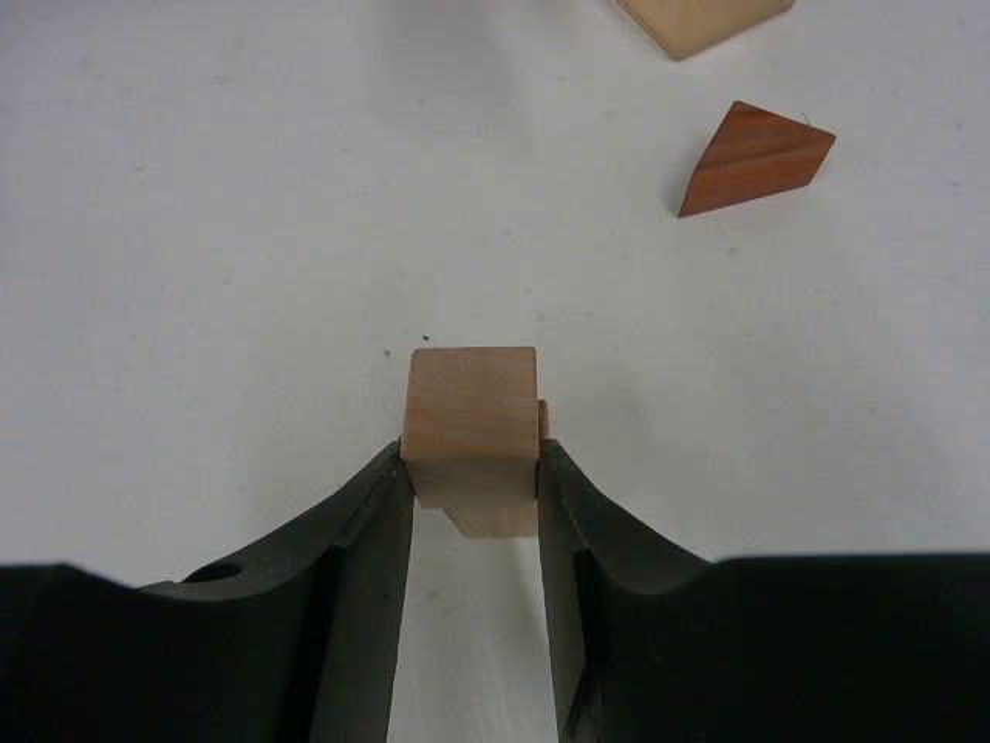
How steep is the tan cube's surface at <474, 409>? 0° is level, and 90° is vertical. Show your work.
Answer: Normal (right, down, forward): [-0.09, -0.51, -0.86]
Up: [-0.07, -0.39, -0.92]
Result: 7°
